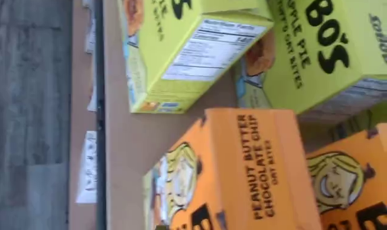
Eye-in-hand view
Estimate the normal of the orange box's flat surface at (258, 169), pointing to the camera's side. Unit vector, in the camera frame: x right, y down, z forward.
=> (0.29, -0.35, -0.89)
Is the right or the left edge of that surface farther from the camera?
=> The right edge.
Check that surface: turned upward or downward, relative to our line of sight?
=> Upward.
